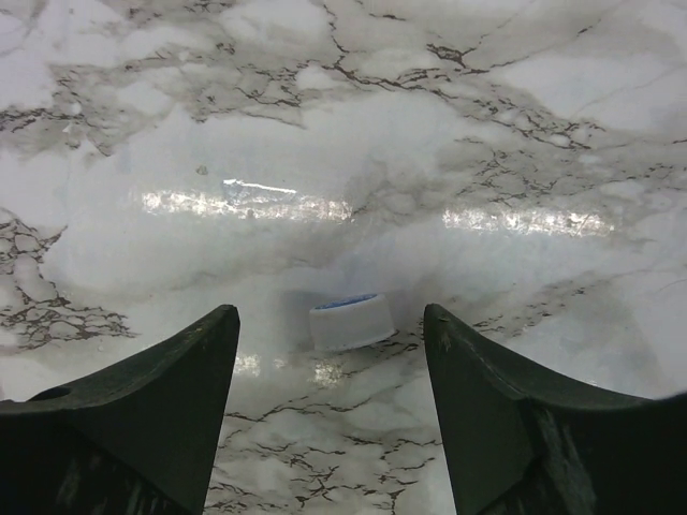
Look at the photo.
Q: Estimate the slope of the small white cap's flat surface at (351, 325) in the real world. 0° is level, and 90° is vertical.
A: 4 degrees
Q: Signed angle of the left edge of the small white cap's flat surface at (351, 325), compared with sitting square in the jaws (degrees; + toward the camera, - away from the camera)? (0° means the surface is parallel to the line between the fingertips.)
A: -6
